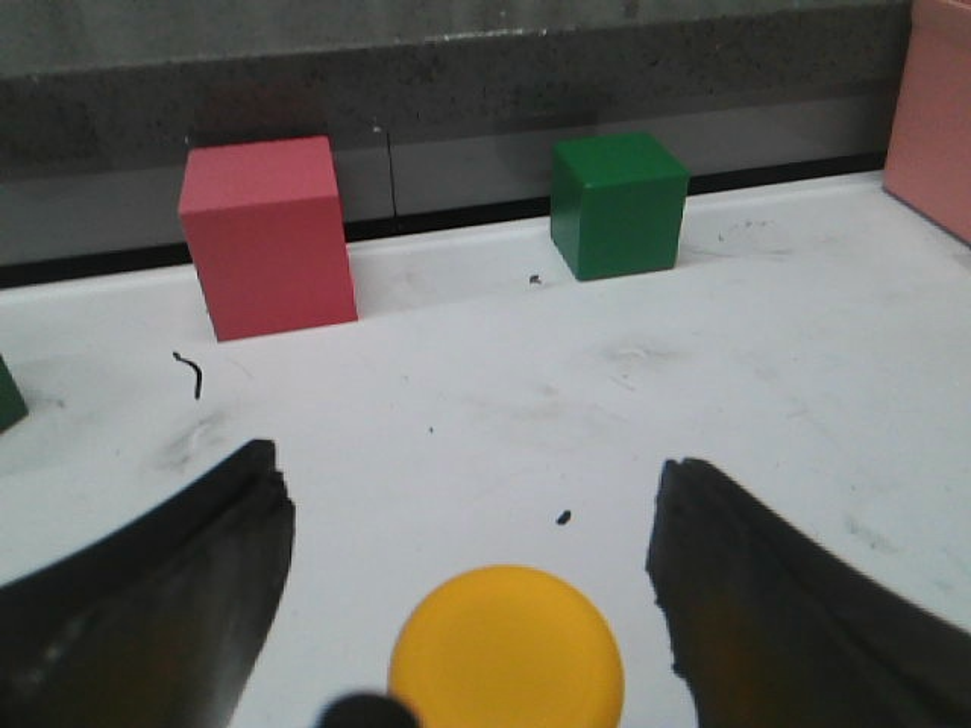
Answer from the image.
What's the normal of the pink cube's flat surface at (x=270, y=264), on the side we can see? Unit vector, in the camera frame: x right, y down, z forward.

[0.23, 0.61, -0.76]

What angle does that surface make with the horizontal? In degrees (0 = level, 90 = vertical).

90 degrees

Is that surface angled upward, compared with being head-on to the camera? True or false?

False

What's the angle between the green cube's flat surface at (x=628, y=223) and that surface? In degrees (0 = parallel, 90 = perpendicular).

3 degrees

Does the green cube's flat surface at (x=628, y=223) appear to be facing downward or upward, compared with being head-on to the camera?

Down

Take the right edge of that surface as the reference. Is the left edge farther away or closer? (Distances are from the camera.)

Closer

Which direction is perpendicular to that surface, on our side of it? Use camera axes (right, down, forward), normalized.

[0.19, 0.60, -0.77]

